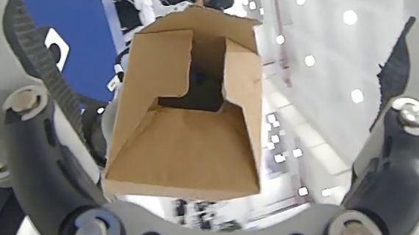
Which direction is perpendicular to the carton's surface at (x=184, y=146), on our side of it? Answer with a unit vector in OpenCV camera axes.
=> x=0.17, y=-0.21, z=-0.96
